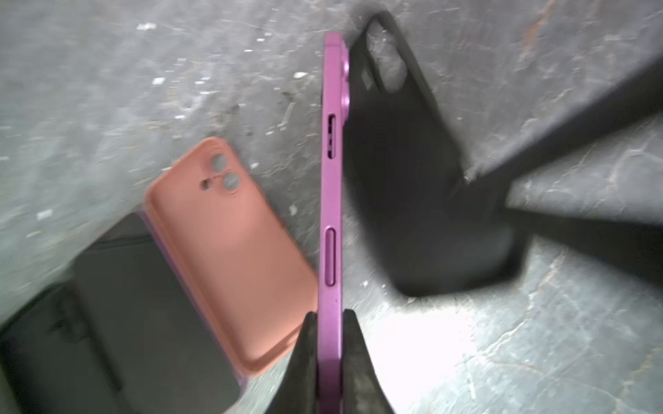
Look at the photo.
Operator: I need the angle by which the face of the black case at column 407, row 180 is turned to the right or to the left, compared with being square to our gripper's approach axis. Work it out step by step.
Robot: Normal (right, down, forward): [-0.09, -0.10, -0.99]
Fingers: [-0.01, -0.48, 0.87]
Result: 7° left
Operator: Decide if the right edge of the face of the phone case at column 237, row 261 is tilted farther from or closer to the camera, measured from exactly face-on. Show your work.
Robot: Normal (right, down, forward): [-0.08, -0.10, -0.99]
Result: closer
